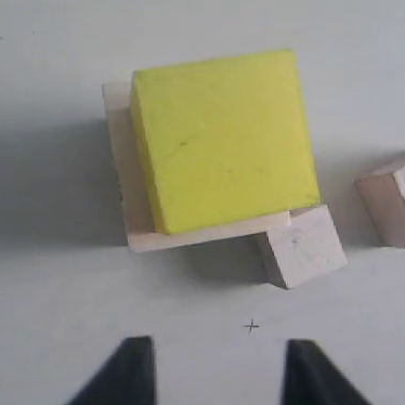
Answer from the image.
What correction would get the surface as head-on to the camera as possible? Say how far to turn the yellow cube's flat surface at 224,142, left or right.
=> Turn it 10 deg left.
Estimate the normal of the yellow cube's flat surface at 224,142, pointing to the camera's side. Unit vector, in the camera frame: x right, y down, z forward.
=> (0.13, -0.02, -0.99)
